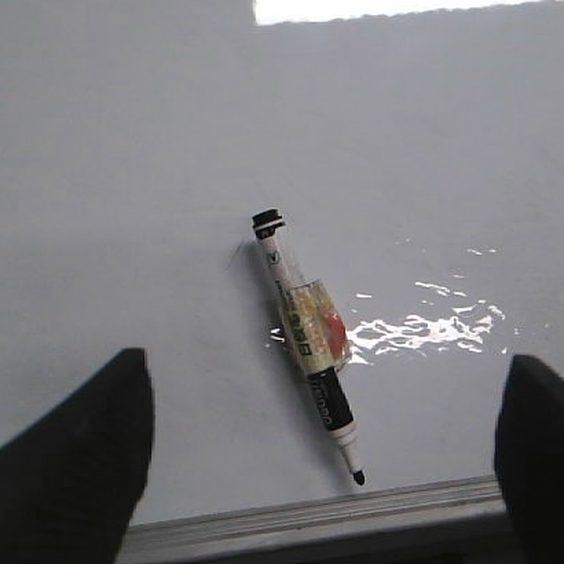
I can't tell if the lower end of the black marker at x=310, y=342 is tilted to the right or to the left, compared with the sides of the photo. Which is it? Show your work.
Ends: lower x=361, y=484; upper x=263, y=212
Result: To the right

